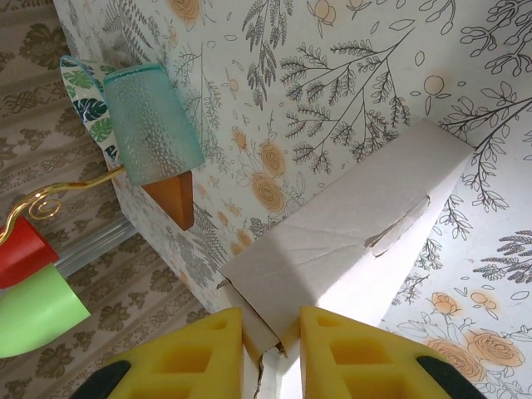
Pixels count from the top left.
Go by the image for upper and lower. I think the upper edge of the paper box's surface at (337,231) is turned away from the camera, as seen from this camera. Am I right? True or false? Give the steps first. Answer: Normal (right, down, forward): [0.09, -0.59, -0.80]
Result: true
